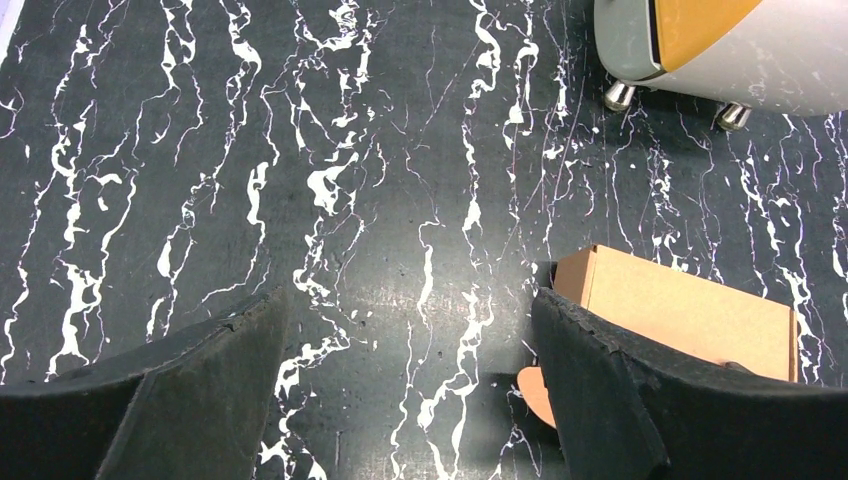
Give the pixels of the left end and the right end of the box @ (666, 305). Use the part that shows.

(558, 263) and (806, 359)

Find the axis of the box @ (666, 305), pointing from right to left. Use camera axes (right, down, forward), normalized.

[-0.93, -0.36, -0.09]

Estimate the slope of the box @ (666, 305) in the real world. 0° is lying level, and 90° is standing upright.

0 degrees

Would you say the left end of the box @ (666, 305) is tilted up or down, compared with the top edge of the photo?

up

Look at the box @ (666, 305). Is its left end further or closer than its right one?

closer

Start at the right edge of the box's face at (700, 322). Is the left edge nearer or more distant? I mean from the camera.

nearer

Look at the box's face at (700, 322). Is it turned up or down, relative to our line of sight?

up

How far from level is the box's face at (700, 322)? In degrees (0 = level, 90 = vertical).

2 degrees

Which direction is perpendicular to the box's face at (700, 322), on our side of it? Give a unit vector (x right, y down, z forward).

[0.19, -0.27, -0.94]

